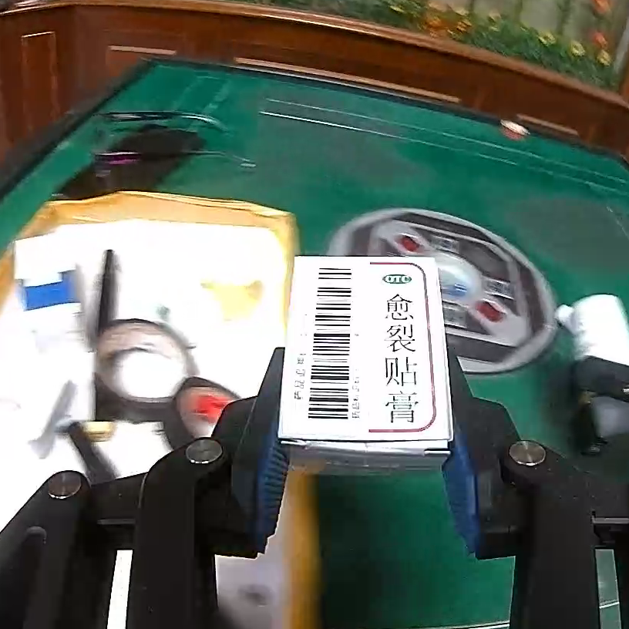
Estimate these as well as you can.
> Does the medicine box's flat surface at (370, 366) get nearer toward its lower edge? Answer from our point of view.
yes
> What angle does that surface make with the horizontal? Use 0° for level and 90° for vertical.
19 degrees
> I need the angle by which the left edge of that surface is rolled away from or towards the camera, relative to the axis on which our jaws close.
away from the camera by 1 degree
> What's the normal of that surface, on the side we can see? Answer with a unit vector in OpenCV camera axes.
x=-0.08, y=-0.50, z=-0.86
